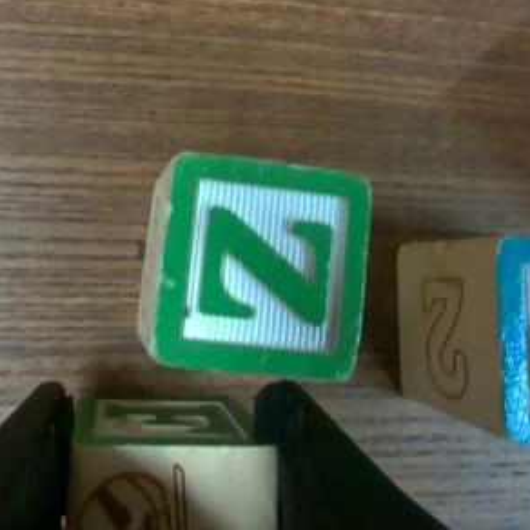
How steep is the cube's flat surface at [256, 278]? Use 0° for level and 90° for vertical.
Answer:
2°
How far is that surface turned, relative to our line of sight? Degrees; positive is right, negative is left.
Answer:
13
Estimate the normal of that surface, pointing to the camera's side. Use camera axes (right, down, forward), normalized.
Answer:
[0.23, -0.01, -0.97]
